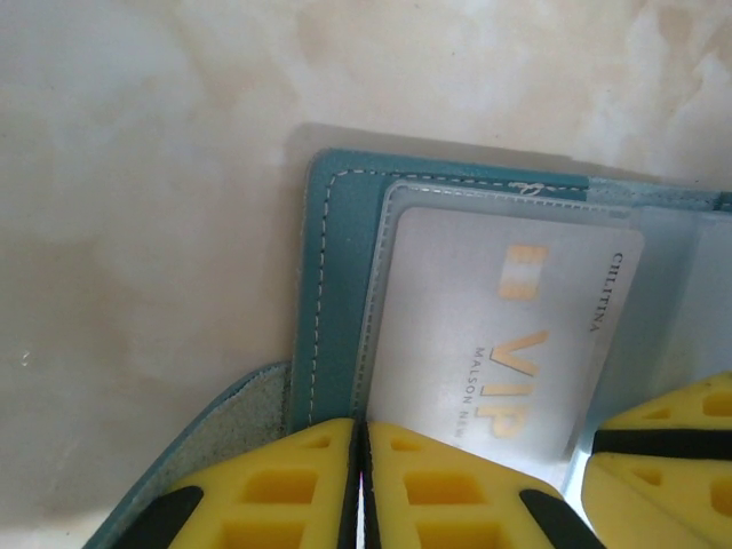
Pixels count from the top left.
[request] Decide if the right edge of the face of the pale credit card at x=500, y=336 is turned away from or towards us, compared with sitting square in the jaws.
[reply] Away from us.
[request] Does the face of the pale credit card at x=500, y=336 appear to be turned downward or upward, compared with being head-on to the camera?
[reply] Downward.
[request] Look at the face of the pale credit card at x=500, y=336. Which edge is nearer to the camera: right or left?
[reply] The left edge.
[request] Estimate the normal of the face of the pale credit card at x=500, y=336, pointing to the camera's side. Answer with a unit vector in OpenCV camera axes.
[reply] x=0.30, y=0.26, z=-0.92
